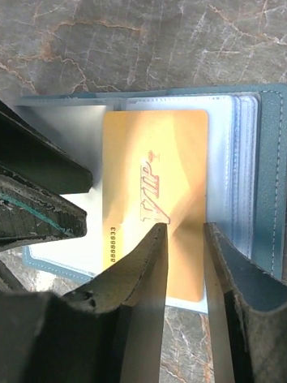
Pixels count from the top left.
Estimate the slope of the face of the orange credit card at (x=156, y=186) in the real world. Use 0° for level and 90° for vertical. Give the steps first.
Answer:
Normal (right, down, forward): (-0.53, 0.11, -0.84)
Up: (-0.57, 0.06, -0.82)
Result: 4 deg
